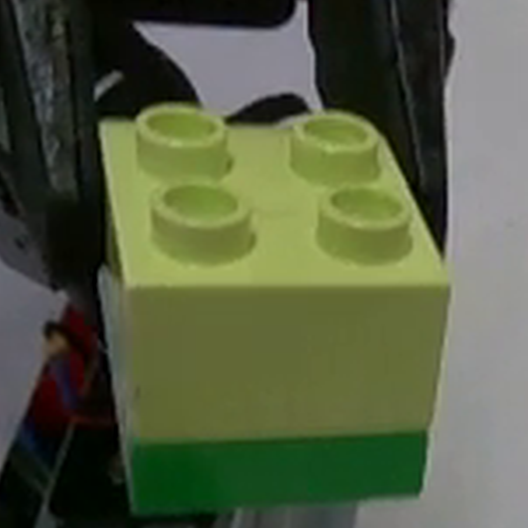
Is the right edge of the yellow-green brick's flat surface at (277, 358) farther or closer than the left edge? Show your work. Normal (right, down, forward): (0.11, 0.49, -0.87)
Result: Farther.
